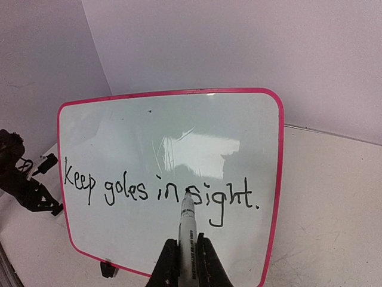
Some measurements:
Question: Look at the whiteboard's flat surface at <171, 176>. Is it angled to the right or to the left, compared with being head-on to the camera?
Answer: To the left.

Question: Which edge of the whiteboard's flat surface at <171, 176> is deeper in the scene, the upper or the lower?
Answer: The lower edge.

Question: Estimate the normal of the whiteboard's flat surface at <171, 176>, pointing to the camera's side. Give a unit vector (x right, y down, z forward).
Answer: (-0.27, 0.07, -0.96)

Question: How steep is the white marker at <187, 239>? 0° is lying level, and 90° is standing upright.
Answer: 26 deg.

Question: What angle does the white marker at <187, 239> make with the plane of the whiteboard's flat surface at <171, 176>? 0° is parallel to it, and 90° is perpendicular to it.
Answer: 71 deg.

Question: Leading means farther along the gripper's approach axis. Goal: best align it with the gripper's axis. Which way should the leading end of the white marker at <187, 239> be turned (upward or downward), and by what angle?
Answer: Turn it upward by 13 deg.

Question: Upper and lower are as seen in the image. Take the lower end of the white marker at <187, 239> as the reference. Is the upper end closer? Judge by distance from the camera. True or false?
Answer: False.

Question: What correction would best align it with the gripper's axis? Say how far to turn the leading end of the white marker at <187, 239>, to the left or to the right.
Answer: Turn it to the left by 1 deg.

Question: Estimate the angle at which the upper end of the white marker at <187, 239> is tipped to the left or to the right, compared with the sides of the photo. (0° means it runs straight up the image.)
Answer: To the right by 1 deg.

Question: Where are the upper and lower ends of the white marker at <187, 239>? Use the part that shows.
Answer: <188, 192> and <187, 286>

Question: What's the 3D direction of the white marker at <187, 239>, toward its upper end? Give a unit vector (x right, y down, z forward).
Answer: (-0.01, -0.23, 0.97)

